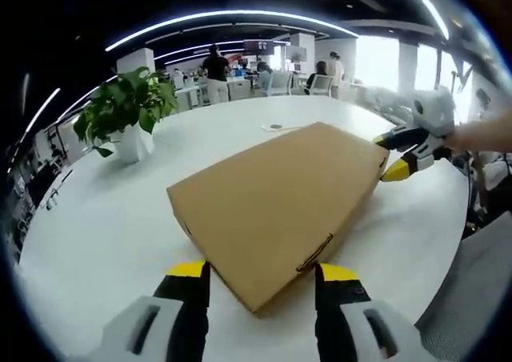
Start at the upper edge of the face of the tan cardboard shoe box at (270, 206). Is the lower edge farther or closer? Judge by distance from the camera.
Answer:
closer
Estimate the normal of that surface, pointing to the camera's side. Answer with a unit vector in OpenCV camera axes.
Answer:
(-0.04, -0.78, -0.63)
